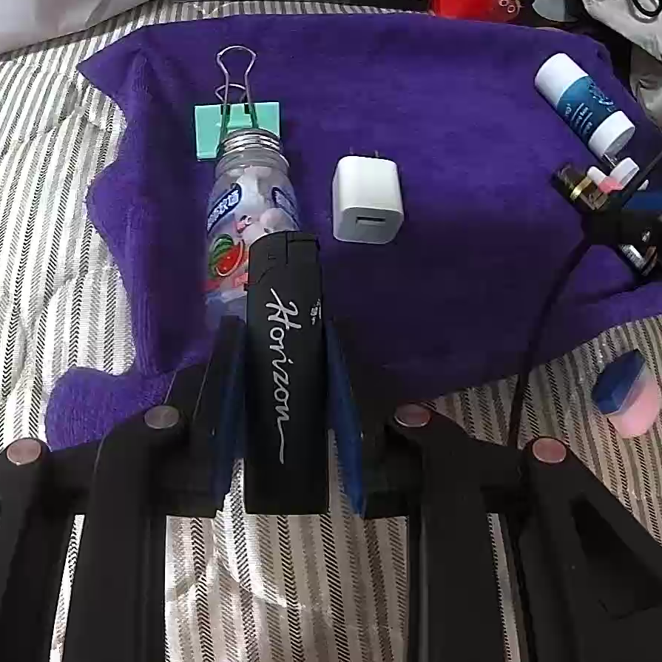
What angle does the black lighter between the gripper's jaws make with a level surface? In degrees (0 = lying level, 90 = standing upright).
7 degrees

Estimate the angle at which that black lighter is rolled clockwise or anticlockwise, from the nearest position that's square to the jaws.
Anticlockwise by 1 degree

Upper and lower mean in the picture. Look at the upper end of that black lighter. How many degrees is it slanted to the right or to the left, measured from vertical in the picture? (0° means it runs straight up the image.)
Left by 1 degree

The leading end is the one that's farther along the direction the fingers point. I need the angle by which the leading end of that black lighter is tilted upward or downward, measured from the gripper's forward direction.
Up by 47 degrees

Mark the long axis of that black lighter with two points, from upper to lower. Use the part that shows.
(282, 231) and (287, 514)

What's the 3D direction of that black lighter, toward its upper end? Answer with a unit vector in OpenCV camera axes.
[-0.05, -0.98, 0.21]

